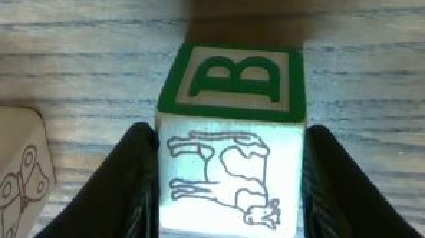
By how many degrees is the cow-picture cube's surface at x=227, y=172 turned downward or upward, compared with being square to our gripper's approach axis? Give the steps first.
Normal (right, down, forward): (-0.12, 0.47, -0.87)
Fingers: (0.06, -0.66, 0.75)
Result: Up by 13°.
